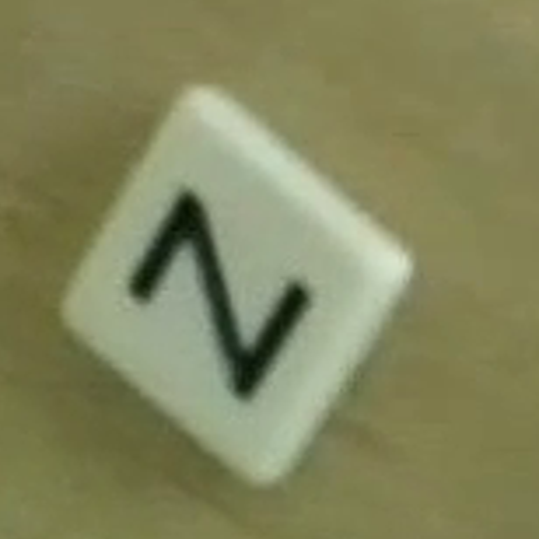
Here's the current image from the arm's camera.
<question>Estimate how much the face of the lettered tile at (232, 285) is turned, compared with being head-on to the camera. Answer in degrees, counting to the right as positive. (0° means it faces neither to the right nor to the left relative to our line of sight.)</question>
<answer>-25</answer>
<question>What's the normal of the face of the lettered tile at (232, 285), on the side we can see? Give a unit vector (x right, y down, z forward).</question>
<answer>[-0.41, 0.04, -0.91]</answer>
